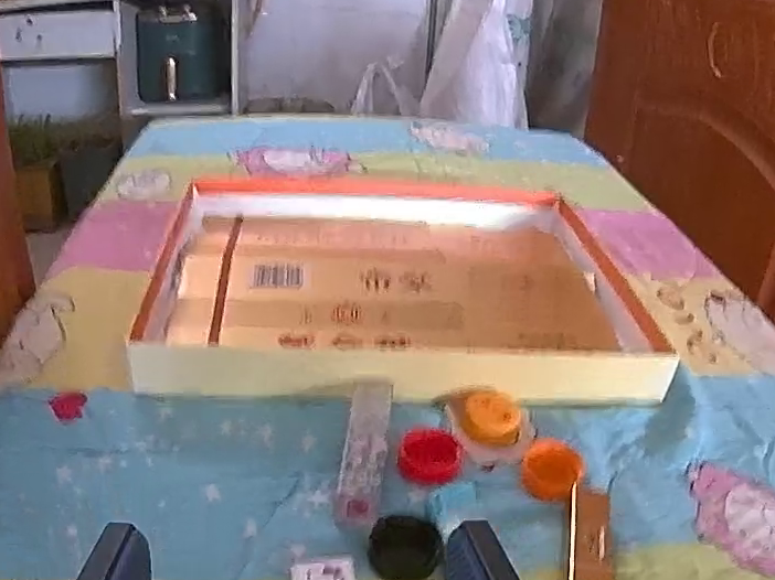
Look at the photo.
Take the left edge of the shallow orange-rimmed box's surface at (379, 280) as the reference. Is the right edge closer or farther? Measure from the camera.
Farther.

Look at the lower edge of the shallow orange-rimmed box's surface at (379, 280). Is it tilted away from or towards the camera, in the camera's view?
Towards.

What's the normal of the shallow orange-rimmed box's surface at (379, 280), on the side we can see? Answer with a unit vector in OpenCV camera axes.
(0.09, -0.85, -0.52)

